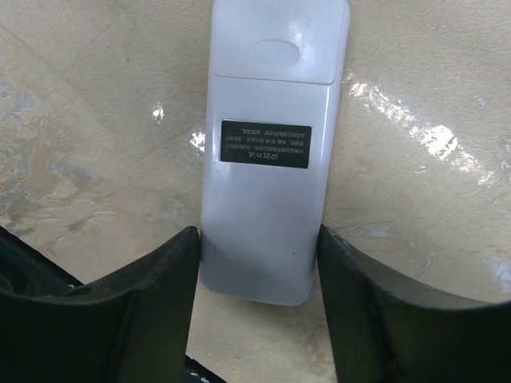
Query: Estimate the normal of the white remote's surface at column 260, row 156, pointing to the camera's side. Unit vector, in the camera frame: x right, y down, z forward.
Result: x=-0.16, y=0.21, z=-0.97
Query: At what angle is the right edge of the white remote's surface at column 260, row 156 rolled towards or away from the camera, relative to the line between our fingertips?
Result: Towards the camera by 8 deg.
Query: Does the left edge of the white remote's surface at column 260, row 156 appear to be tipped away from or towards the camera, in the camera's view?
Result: Away from the camera.
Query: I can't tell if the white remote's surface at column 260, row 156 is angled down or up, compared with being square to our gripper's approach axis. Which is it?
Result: Up.
